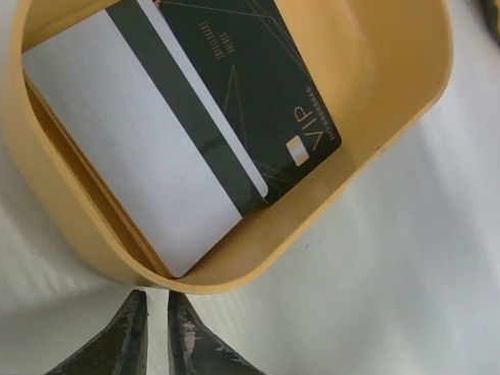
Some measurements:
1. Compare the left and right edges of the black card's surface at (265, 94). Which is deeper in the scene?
the right edge
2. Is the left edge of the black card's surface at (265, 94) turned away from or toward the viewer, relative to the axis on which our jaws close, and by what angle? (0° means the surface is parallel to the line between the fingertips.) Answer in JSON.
{"direction": "toward", "degrees": 26}
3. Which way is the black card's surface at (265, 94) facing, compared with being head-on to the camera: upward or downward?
up
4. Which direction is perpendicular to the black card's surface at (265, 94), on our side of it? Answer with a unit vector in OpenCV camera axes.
(0.61, -0.13, -0.78)
